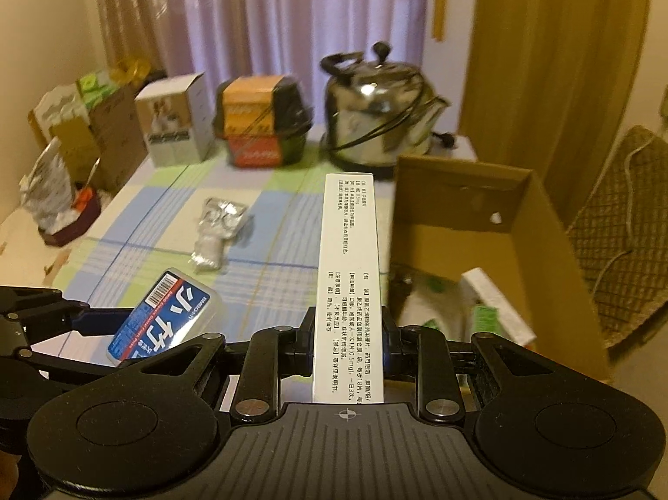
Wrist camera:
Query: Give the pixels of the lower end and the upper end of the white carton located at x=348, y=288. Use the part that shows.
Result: x=349, y=403 and x=348, y=173
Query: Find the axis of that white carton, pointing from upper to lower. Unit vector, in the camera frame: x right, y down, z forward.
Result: [-0.02, 0.82, -0.56]
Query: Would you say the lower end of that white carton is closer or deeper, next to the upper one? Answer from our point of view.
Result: Closer.
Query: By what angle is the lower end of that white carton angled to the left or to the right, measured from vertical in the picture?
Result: 0°.
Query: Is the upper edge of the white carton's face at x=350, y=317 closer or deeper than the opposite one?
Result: Deeper.
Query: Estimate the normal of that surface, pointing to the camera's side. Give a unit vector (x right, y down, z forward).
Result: [-0.03, -0.57, -0.82]
